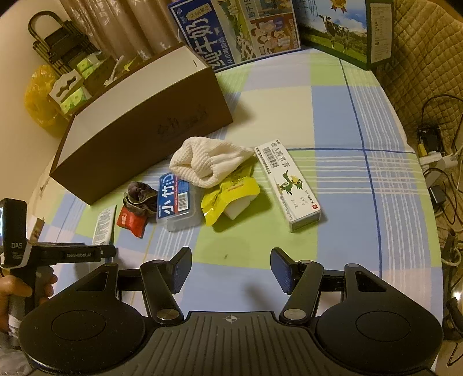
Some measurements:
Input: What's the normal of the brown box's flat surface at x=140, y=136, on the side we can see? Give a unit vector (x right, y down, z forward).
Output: (0.35, 0.73, -0.58)
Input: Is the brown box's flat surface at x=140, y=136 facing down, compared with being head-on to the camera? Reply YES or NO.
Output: YES
